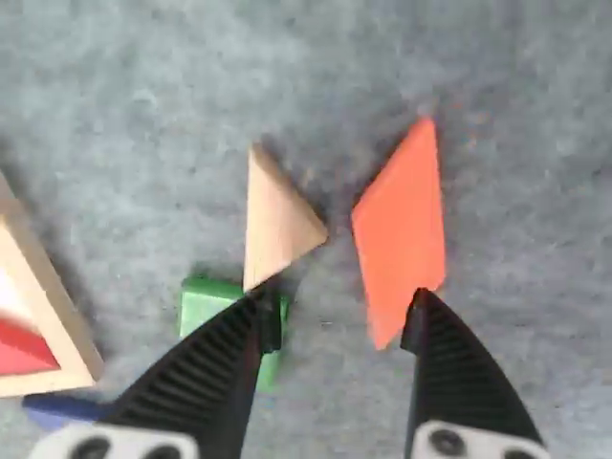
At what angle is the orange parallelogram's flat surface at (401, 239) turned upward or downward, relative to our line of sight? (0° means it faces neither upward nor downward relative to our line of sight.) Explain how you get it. Normal (right, down, forward): (0.12, 0.47, -0.88)
Result: 31° down
